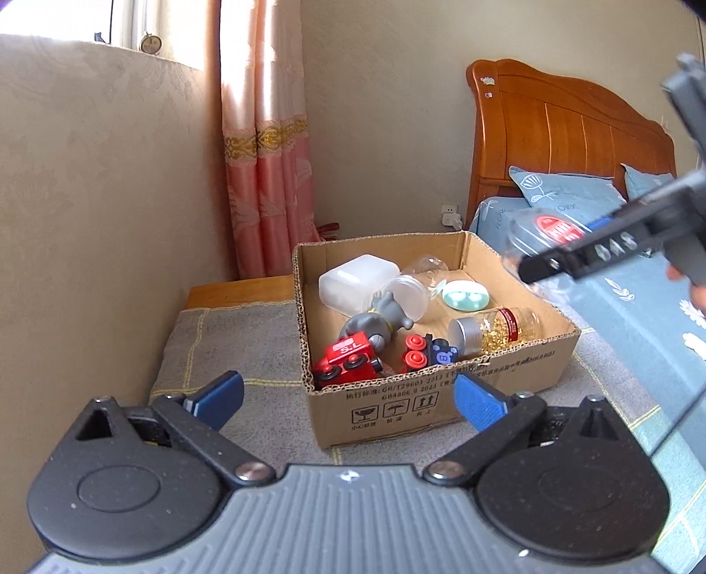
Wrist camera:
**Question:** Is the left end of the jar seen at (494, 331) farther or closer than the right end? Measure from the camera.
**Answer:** Closer

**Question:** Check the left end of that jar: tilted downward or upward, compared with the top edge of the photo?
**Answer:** Downward

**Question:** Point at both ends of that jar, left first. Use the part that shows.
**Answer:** (448, 343) and (540, 318)

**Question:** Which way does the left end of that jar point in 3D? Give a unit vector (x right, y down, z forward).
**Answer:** [-0.98, 0.18, -0.12]

